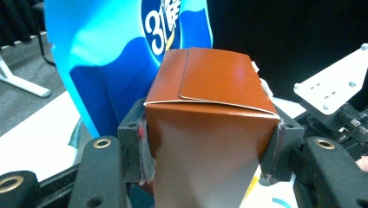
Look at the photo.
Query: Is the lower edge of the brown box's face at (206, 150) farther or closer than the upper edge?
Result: Farther.
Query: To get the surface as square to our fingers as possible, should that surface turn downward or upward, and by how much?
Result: Turn it up by 14°.
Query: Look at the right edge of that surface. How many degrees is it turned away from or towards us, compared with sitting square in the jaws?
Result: Towards by 3°.
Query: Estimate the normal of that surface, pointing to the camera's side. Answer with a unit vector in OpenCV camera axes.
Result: x=-0.05, y=0.54, z=-0.84
